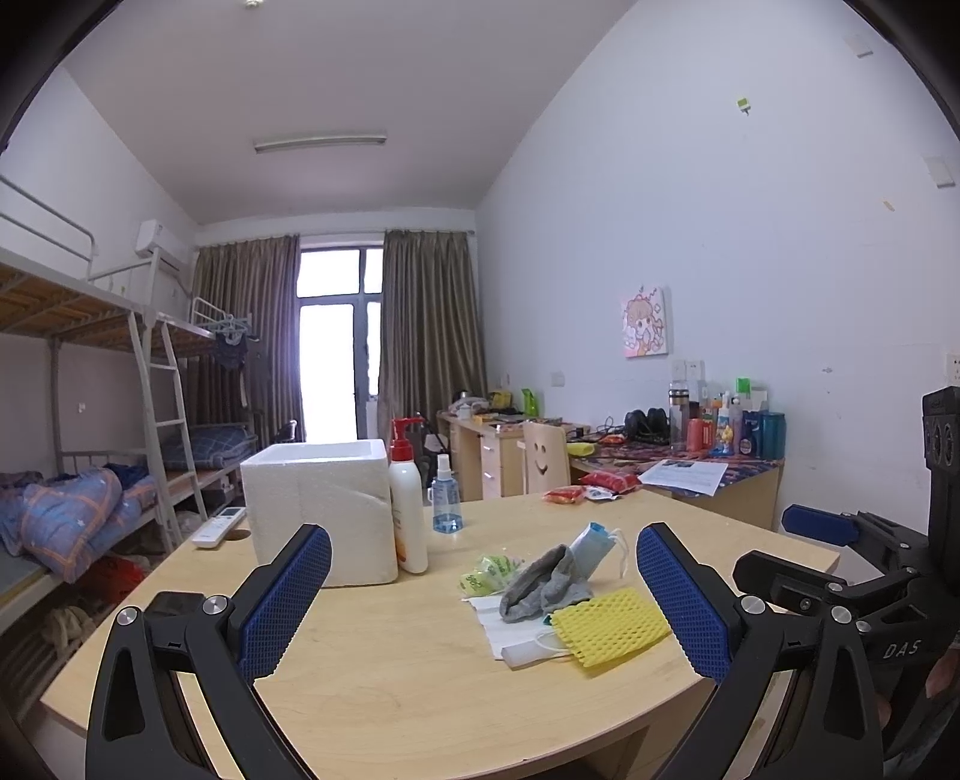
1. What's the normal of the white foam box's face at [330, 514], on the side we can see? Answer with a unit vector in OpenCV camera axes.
(0.30, -0.01, -0.95)
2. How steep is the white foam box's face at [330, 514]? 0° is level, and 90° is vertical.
90°
